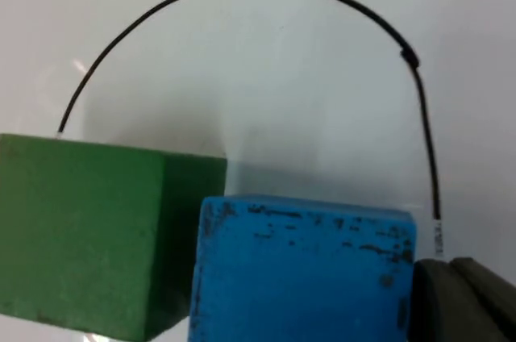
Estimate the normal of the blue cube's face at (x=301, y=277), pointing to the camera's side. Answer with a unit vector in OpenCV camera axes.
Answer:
[-0.20, -0.14, -0.97]
